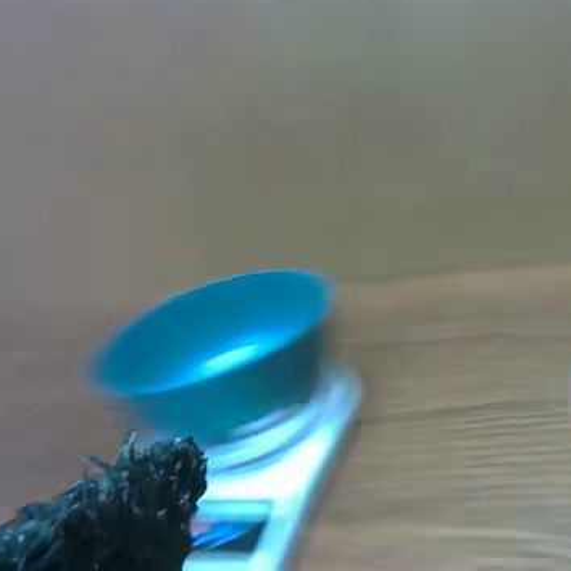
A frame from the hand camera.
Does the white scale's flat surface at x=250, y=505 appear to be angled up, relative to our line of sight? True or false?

true

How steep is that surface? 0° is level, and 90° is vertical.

6°

